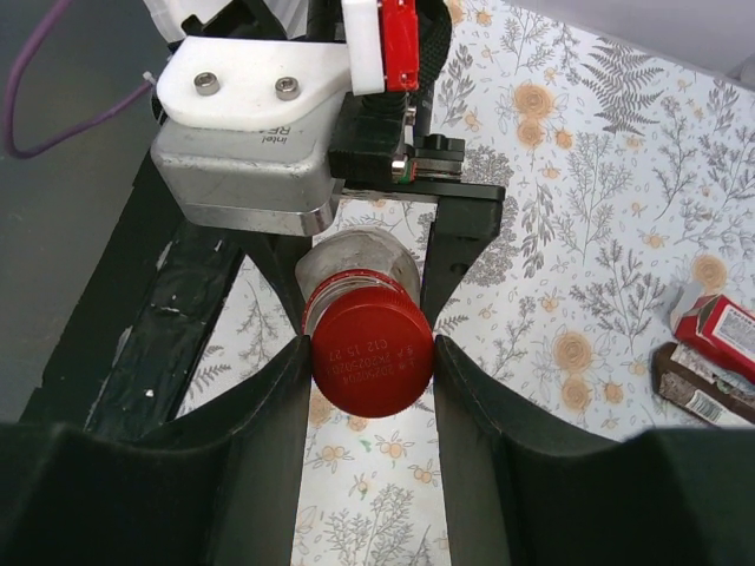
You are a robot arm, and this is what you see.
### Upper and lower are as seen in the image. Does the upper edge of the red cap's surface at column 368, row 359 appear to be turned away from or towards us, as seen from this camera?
towards

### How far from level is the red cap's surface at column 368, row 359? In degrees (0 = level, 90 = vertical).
29 degrees

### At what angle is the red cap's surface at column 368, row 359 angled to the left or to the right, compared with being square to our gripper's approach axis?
4 degrees left

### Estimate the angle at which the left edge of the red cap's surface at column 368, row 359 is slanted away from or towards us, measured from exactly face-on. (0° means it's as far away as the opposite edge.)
5 degrees away

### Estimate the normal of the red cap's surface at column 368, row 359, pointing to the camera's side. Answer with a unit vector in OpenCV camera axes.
(-0.06, 0.25, -0.97)

